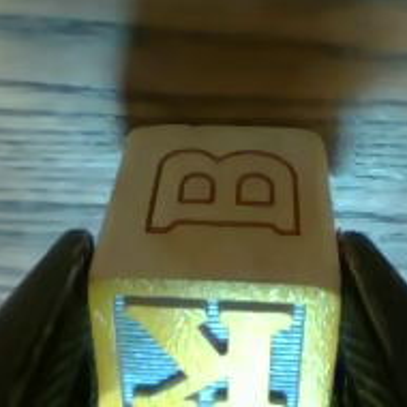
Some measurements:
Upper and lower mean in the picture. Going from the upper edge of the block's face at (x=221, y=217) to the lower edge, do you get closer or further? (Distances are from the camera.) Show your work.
Normal (right, down, forward): (-0.02, -0.71, -0.70)
Result: Closer

